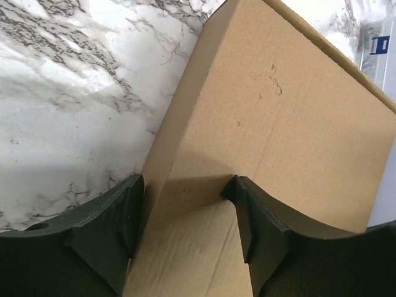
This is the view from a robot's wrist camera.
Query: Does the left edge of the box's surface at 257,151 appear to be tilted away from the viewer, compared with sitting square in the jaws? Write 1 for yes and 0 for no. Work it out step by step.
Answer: Normal (right, down, forward): x=0.40, y=0.09, z=-0.91
Line between the fingertips: x=1.00, y=0.00, z=-0.01
Result: 0
